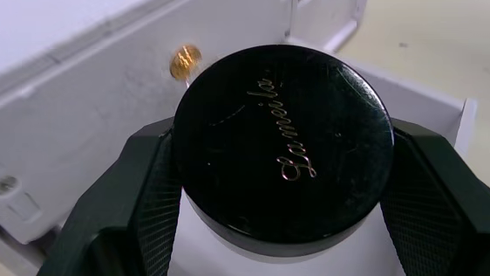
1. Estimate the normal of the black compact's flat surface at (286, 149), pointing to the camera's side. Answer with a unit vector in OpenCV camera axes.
x=-0.04, y=-0.35, z=-0.94
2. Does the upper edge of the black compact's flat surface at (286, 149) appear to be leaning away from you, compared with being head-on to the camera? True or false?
True
